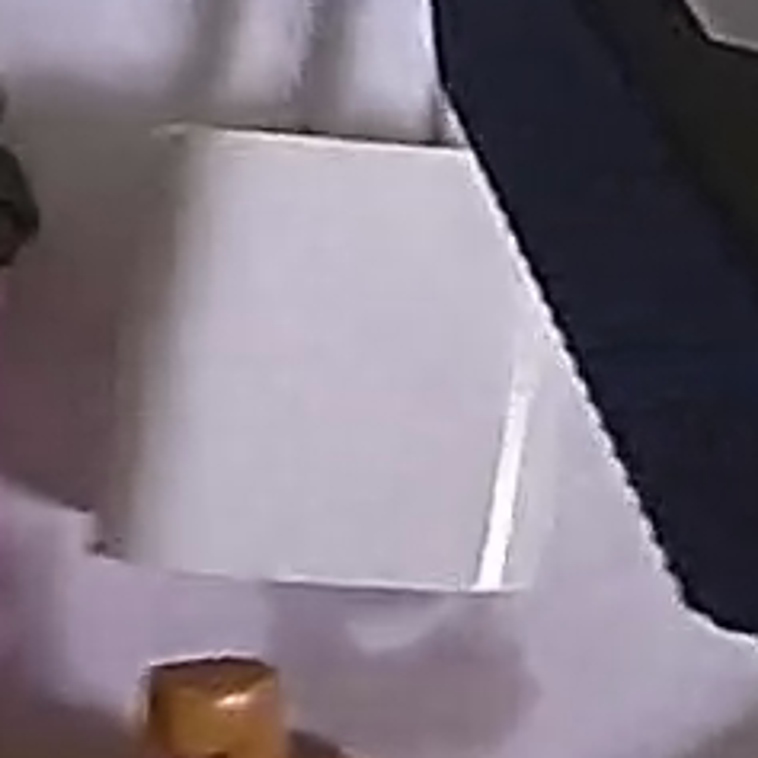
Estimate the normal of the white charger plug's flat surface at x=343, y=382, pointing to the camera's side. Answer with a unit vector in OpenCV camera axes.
x=0.18, y=0.07, z=-0.98
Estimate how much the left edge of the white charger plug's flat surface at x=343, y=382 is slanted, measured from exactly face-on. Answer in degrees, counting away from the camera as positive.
-9
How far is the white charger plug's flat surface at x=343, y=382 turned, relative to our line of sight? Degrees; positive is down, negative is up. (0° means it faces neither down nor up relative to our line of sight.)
4
